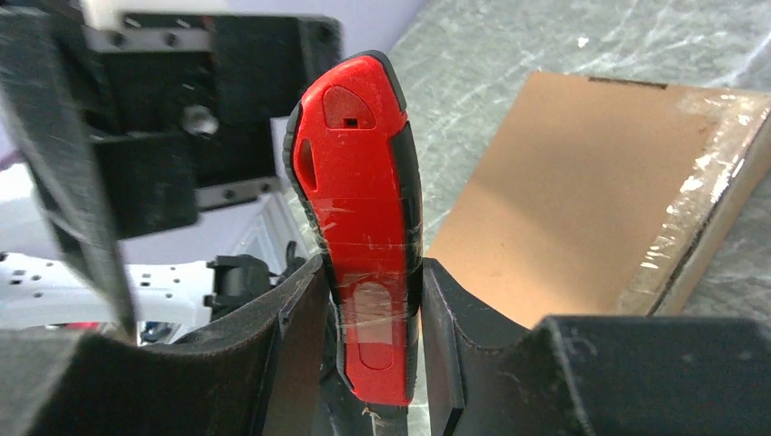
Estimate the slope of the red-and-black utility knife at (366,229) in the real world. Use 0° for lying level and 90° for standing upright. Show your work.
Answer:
Ends: upper (342,54); lower (391,408)
Axis, lower to upper (right, down, forward): x=-0.10, y=-0.87, z=-0.49
Up: x=-0.68, y=-0.35, z=-0.64
Result: 43 deg
